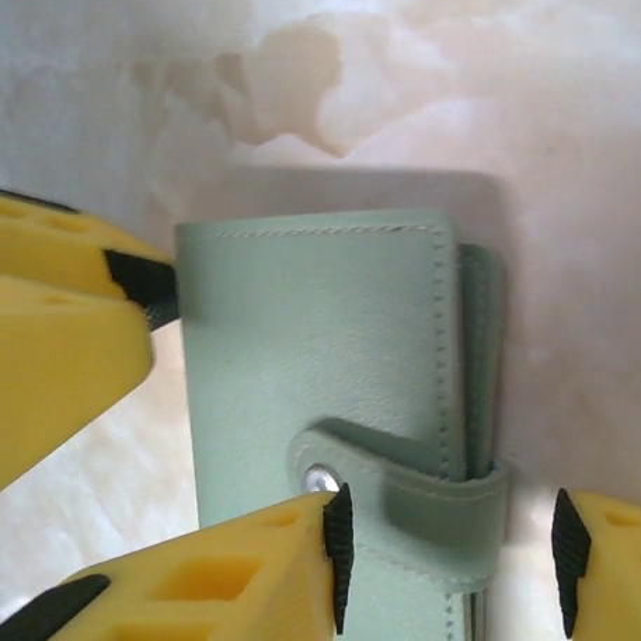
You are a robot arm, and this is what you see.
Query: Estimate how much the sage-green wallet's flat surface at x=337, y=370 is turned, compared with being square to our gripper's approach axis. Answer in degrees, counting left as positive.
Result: 27
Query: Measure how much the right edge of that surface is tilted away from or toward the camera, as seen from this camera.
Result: 38 degrees toward.
